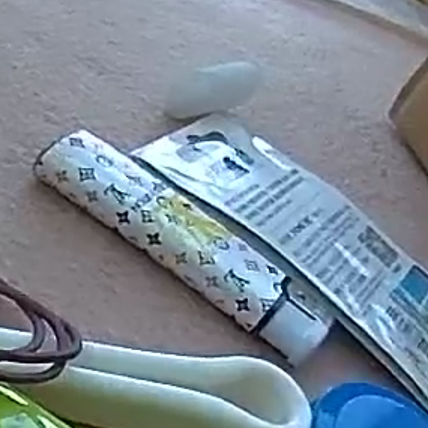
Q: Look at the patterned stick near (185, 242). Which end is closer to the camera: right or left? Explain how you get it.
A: Ends: right (315, 347); left (49, 144)
Axis, left to right (right, down, forward): x=0.78, y=0.61, z=-0.15
Result: The right end
